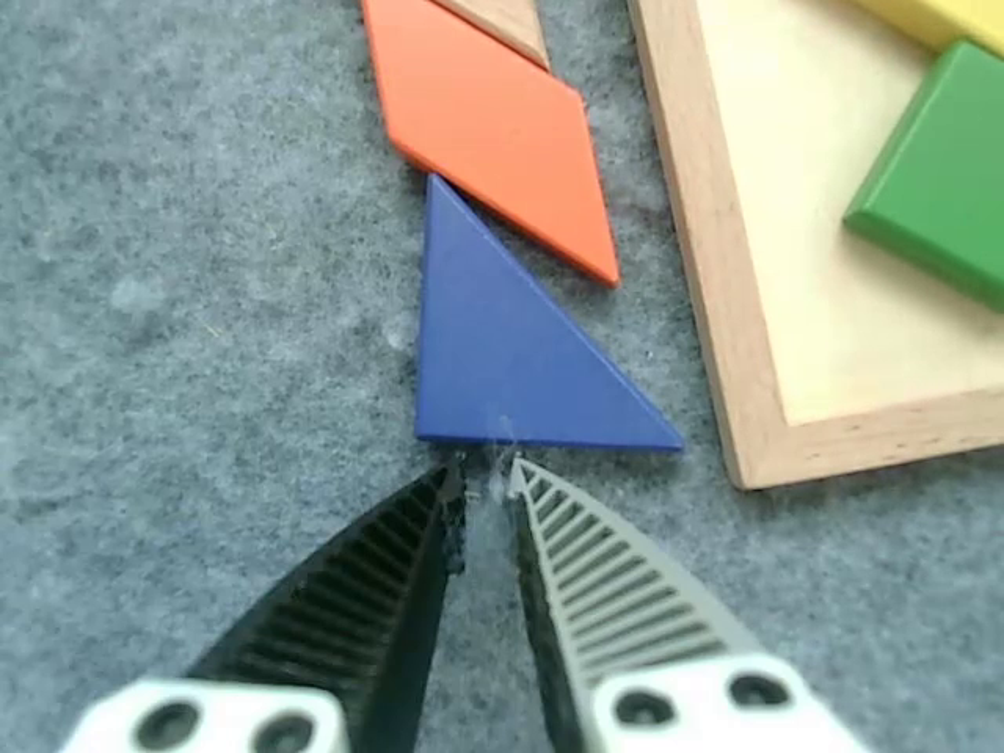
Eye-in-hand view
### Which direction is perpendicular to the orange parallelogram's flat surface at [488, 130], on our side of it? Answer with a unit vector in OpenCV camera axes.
[-0.06, -0.04, -1.00]

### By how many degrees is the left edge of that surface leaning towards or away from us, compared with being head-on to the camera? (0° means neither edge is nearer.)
Away by 5 degrees.

